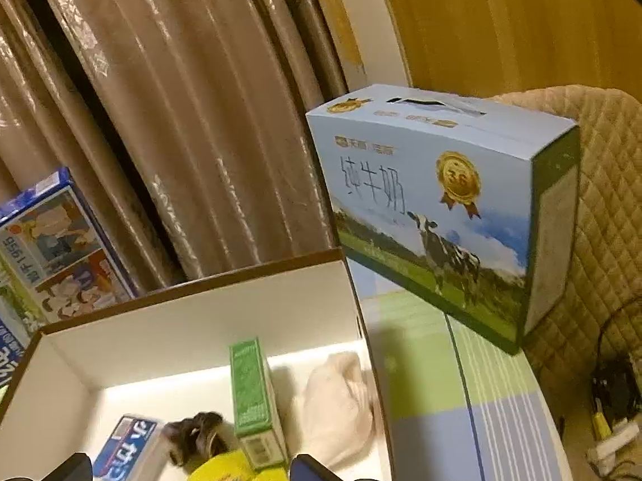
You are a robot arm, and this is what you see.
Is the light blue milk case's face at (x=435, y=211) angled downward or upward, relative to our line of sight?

down

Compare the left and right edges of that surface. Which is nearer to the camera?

right

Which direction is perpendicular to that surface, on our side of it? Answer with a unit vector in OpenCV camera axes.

[-0.76, 0.46, -0.46]

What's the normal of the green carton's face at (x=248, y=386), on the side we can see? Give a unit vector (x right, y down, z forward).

[-0.24, -0.86, -0.44]

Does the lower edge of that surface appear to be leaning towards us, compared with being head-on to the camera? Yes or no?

yes

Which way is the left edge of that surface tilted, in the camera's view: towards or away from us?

away

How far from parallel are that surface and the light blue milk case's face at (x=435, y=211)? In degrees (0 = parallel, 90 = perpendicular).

89 degrees

